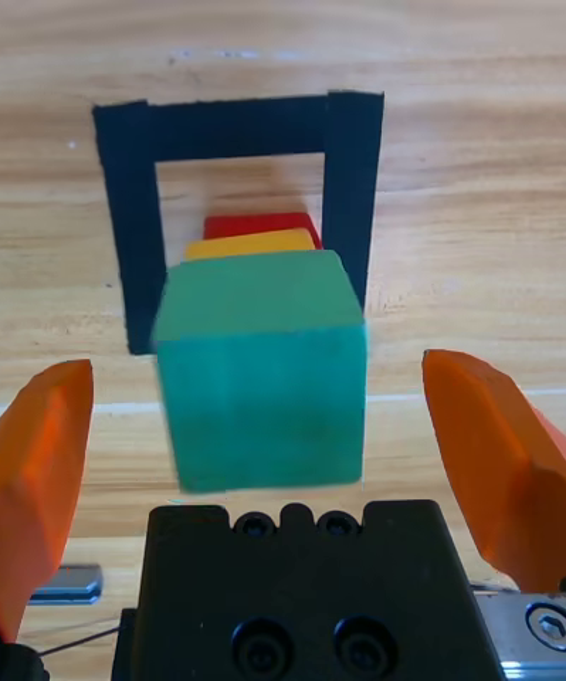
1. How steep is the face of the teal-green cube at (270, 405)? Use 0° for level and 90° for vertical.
4°.
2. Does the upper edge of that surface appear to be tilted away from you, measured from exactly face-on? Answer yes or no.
No.
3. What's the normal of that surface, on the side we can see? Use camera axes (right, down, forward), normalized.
[0.06, 0.44, -0.90]
